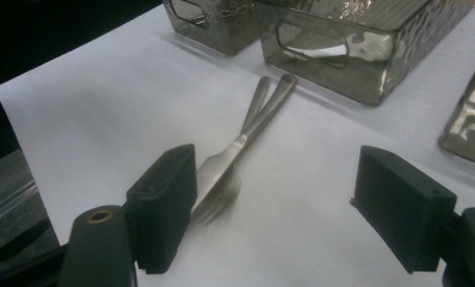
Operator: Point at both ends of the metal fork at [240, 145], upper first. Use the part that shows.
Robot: [283, 70] and [195, 221]
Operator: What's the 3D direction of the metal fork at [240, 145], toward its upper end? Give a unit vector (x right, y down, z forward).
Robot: (0.43, -0.72, 0.54)
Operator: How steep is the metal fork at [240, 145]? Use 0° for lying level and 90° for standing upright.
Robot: 3 degrees
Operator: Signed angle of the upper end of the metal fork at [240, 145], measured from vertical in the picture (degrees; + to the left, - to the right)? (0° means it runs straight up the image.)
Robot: -30
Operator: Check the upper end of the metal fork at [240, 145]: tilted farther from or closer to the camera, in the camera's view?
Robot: farther
